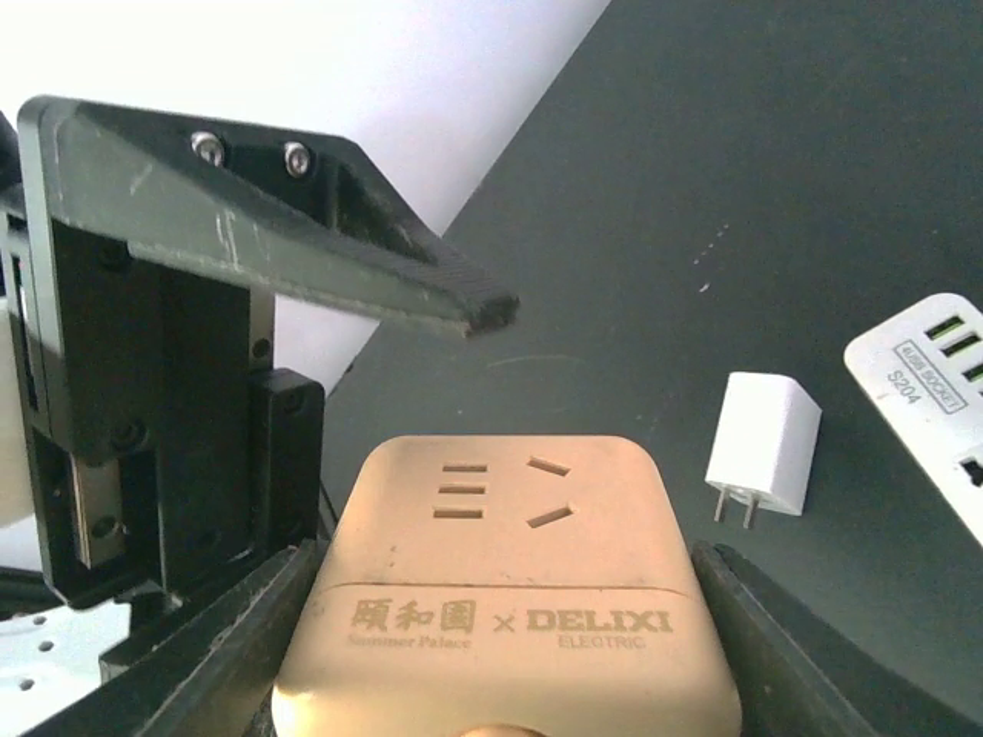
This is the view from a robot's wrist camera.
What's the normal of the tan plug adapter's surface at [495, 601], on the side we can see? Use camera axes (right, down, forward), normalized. (-0.02, -0.88, -0.48)
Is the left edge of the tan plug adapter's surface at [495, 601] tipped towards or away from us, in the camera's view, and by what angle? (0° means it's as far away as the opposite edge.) 1 deg away from us.
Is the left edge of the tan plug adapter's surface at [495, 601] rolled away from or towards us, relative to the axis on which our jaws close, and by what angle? 0 deg.
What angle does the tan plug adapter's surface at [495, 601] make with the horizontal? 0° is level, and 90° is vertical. 49 deg.
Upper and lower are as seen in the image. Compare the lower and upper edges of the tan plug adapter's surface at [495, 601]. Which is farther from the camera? The upper edge.
